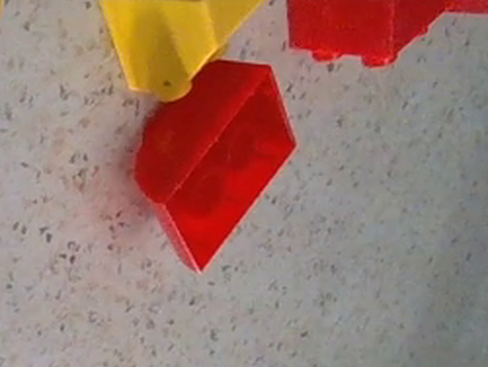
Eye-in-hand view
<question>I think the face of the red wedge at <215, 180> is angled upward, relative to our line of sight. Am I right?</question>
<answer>No</answer>
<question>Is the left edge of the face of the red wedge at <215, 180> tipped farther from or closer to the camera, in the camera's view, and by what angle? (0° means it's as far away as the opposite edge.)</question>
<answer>Closer to the camera by 49°</answer>
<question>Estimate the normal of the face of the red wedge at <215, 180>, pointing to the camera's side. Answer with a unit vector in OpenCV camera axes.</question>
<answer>[0.77, 0.15, -0.62]</answer>
